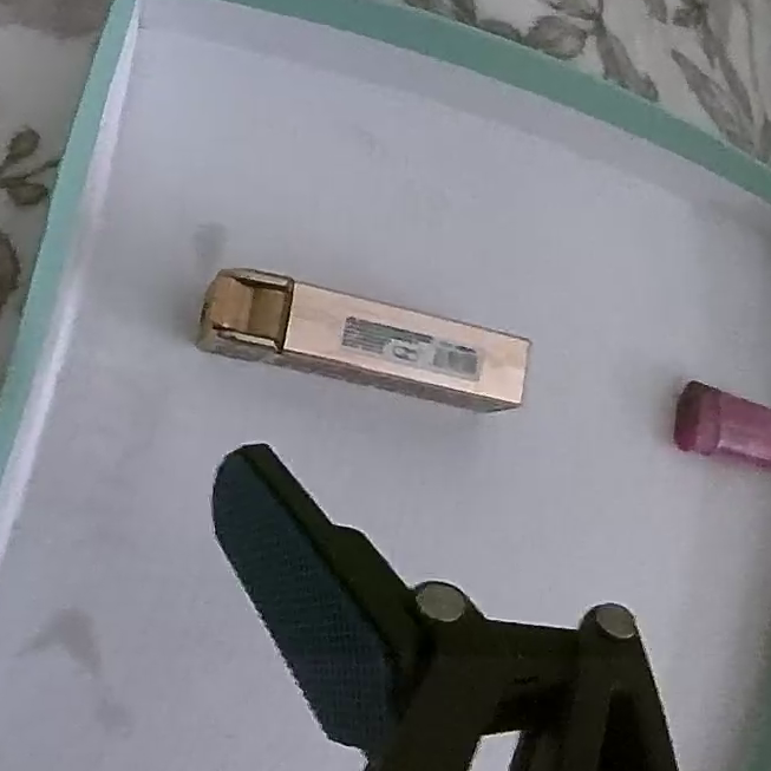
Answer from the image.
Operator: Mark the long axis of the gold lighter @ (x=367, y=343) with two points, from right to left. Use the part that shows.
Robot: (x=526, y=382) and (x=204, y=303)
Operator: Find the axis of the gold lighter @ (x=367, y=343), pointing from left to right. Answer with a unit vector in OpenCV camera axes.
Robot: (0.91, 0.22, 0.35)
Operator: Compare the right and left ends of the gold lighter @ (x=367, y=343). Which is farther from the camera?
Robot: The right end
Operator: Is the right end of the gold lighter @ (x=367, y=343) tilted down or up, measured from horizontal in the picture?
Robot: Down
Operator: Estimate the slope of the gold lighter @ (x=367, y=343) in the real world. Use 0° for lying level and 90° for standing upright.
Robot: 2 degrees
